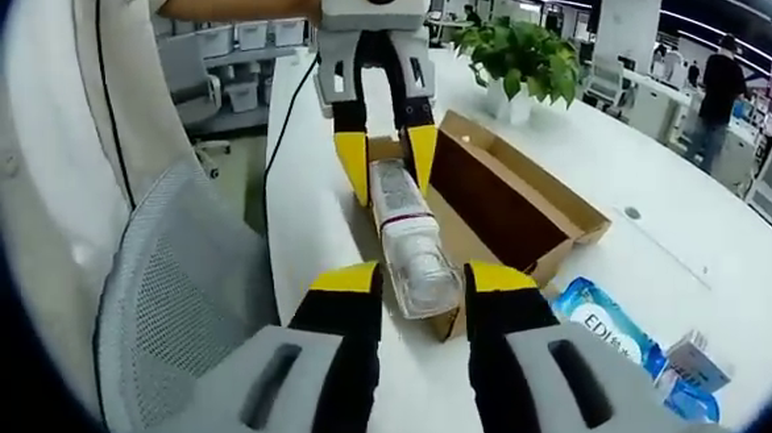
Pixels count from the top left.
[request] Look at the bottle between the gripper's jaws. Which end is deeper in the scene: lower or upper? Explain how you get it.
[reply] Ends: upper 383,159; lower 437,314
Axis, lower to upper (right, down, forward): (-0.15, -0.62, 0.77)
Result: The upper end.
